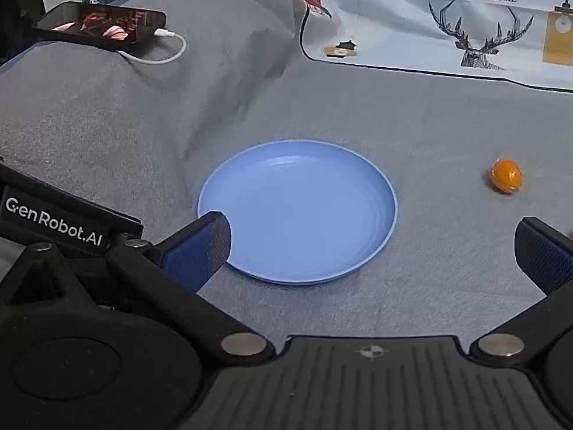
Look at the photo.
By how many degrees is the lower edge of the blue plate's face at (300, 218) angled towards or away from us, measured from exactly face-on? towards by 43 deg
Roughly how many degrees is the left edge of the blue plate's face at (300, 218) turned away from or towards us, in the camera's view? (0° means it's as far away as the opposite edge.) away by 7 deg
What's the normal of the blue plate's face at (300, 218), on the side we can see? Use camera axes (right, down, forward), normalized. [-0.11, -0.68, -0.72]
